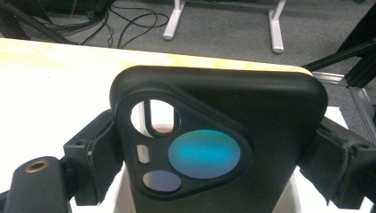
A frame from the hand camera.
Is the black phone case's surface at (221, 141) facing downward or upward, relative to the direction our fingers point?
downward
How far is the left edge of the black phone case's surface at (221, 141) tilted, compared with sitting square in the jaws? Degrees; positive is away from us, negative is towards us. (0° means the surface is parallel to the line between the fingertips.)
3
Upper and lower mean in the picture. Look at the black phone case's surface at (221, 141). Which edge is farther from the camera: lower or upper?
the lower edge
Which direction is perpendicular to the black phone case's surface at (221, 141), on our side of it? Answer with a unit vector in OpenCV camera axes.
(-0.04, 0.46, -0.89)
